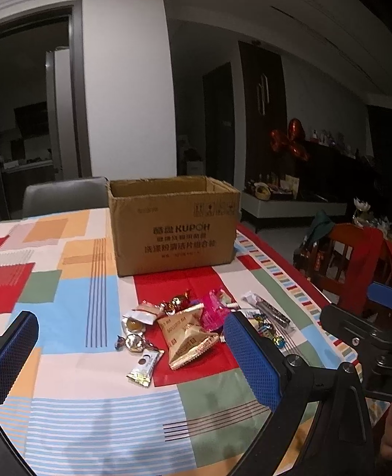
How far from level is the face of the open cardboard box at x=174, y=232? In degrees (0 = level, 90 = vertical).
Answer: 88°
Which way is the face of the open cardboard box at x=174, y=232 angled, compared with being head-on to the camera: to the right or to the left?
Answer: right
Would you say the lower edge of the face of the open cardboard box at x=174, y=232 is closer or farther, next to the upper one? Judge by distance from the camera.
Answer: farther
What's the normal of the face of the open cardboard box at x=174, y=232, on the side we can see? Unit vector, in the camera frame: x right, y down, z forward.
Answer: (0.35, 0.44, -0.82)
